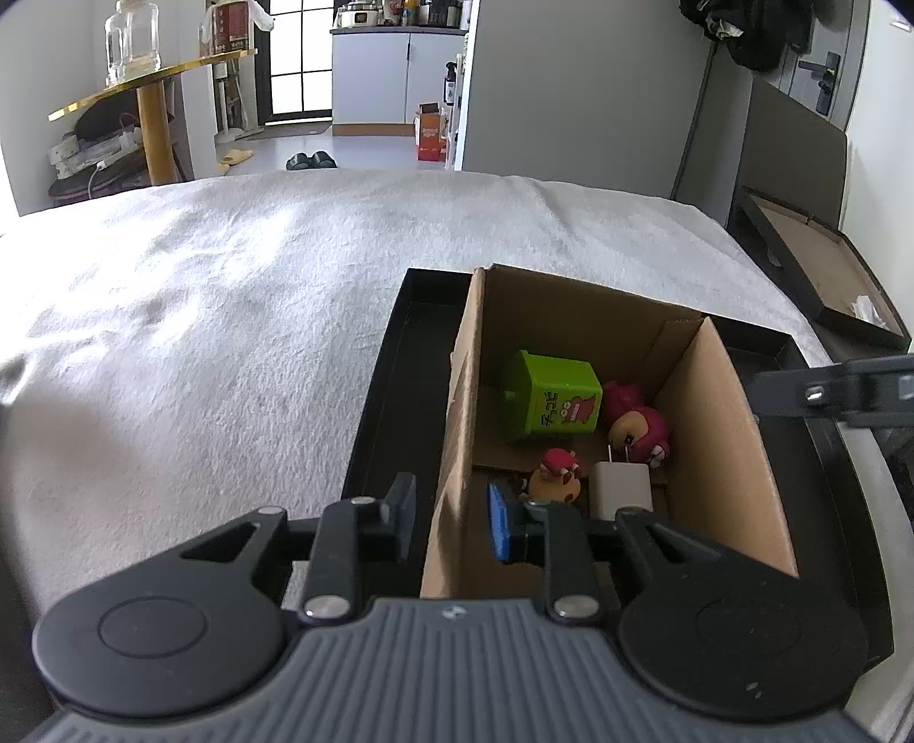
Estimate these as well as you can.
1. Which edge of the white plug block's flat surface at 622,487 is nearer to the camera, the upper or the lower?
Lower.
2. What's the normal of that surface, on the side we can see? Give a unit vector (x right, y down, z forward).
(0.03, -0.58, -0.81)
